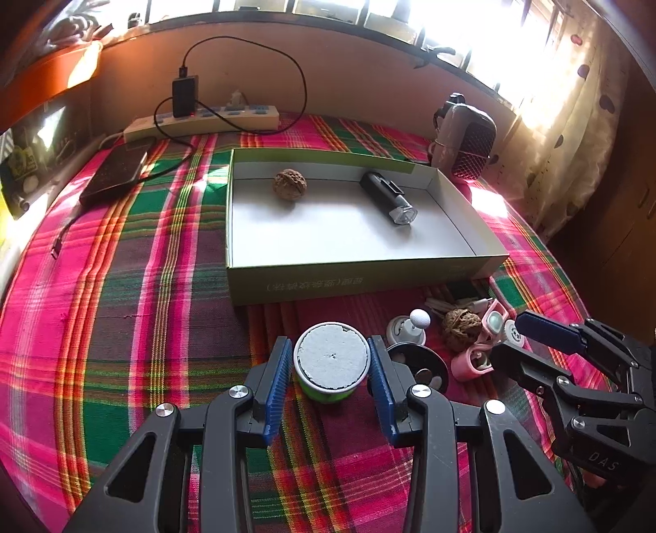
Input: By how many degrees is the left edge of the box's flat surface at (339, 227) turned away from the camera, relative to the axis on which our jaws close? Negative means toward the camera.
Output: -12
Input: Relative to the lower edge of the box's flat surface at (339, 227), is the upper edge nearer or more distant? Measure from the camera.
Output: more distant
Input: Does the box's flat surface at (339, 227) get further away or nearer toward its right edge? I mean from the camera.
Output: further away
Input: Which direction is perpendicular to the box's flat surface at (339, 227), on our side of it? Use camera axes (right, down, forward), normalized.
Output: (0.22, -0.63, -0.75)
